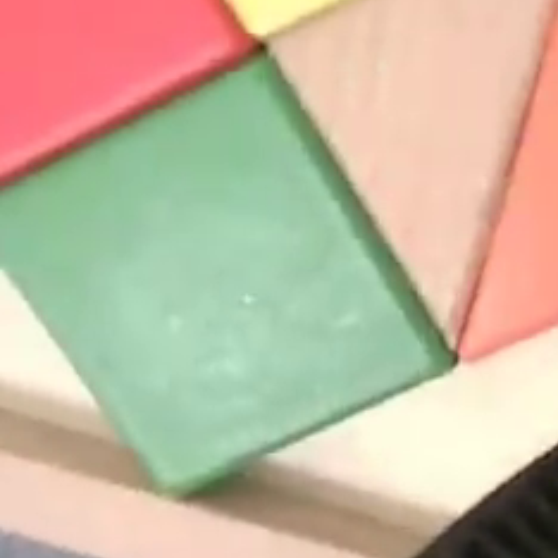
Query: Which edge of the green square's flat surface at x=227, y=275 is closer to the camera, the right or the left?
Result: right
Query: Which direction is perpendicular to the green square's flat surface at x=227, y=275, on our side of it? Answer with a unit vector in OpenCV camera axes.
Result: [-0.36, 0.25, -0.90]
